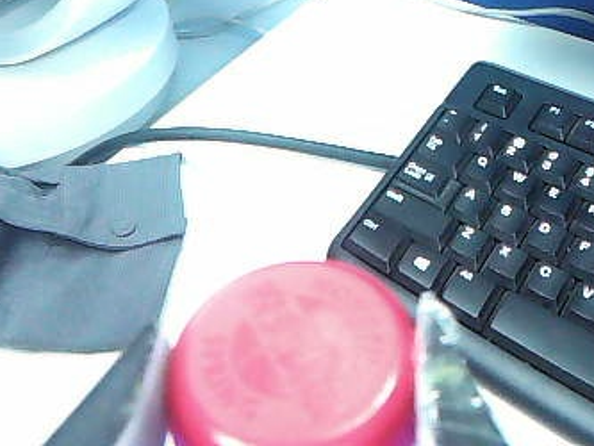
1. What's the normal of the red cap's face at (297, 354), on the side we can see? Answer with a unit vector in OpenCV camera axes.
x=-0.06, y=-0.68, z=-0.73
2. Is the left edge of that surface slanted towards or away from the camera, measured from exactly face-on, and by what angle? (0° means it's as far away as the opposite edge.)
4 degrees away
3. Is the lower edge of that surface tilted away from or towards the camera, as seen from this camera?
towards
